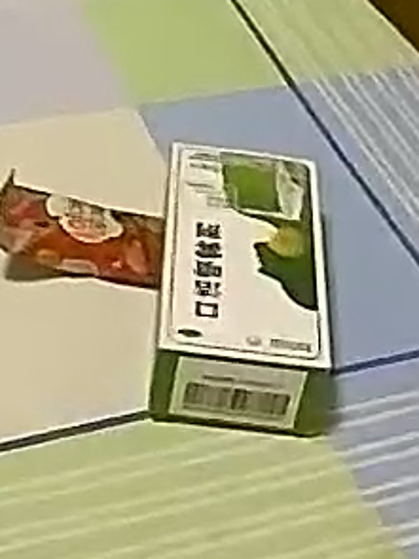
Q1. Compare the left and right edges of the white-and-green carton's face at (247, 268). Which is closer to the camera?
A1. The left edge.

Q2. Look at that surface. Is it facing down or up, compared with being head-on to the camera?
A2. Up.

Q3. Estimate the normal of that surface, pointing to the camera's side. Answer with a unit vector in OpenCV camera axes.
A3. x=0.16, y=-0.75, z=-0.64

